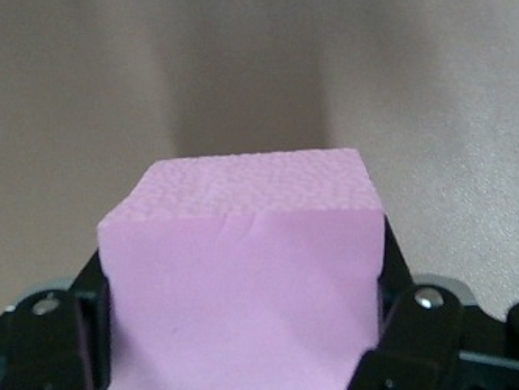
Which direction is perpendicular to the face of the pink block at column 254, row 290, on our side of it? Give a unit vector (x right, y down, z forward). [-0.09, 0.26, -0.96]
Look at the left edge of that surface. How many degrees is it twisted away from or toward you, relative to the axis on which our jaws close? Away by 3 degrees.
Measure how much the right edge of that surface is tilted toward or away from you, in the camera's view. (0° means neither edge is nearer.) Toward by 6 degrees.
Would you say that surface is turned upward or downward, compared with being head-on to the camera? Down.
